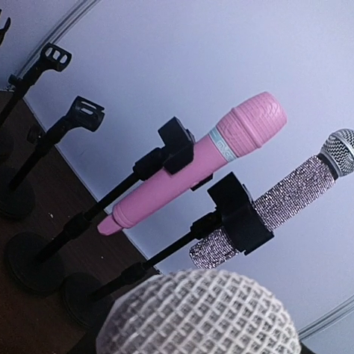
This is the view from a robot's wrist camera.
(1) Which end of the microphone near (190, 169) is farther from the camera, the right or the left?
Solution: left
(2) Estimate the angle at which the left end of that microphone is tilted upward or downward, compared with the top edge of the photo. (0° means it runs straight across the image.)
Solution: down by 36°
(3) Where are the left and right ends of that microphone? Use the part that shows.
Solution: (101, 234) and (280, 104)
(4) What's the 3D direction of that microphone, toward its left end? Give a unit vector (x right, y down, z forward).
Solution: x=-0.76, y=0.56, z=0.33
